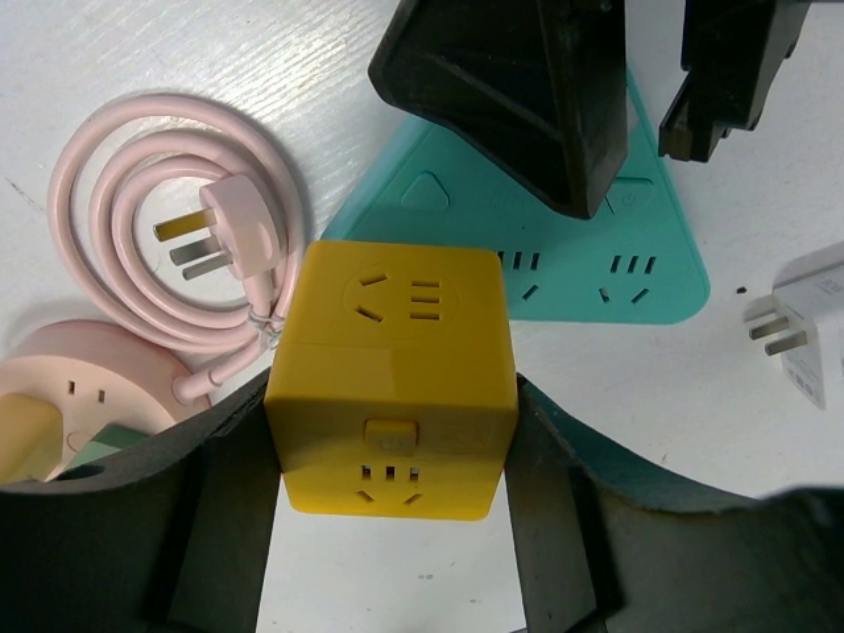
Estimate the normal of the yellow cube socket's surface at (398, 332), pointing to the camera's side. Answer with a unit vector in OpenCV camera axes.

x=0.05, y=-0.70, z=-0.71

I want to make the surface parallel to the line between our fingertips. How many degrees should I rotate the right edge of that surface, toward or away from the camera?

Turn it 3° toward the camera

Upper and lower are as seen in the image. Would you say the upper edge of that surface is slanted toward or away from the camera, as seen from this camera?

Away from the camera

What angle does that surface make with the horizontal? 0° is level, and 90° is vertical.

74°

